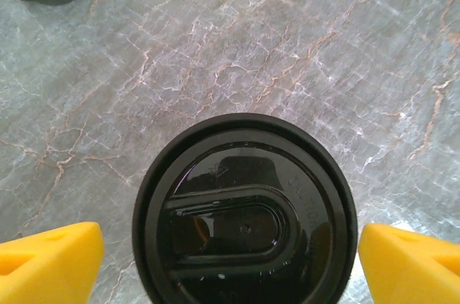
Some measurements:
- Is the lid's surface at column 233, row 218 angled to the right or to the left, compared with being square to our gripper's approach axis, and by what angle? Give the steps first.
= Normal (right, down, forward): (-0.06, -0.06, -1.00)
Fingers: (0.00, -0.50, 0.87)
Result: to the left by 3°
